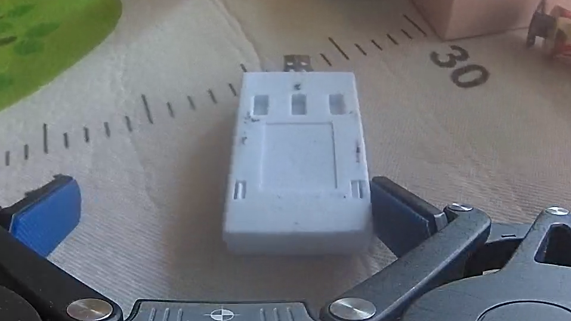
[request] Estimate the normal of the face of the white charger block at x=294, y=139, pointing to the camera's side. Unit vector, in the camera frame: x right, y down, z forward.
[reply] [-0.07, -0.67, -0.74]
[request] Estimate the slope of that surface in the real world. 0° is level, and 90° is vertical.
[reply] 7 degrees
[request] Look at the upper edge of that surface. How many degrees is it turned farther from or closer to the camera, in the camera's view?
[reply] farther by 45 degrees
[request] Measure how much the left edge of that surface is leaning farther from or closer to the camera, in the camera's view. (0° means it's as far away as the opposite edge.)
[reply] farther by 5 degrees
